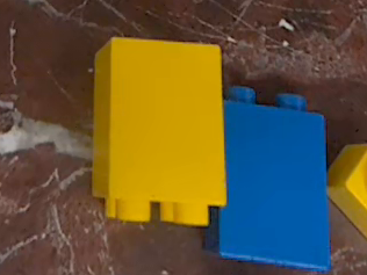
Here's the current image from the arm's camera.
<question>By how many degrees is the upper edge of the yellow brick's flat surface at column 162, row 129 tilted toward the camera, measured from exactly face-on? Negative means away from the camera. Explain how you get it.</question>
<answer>Normal (right, down, forward): [0.25, -0.04, -0.97]
Result: -3</answer>
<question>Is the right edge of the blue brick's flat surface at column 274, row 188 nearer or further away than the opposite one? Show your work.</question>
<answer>Normal (right, down, forward): [0.24, -0.06, -0.97]
Result: Further away</answer>
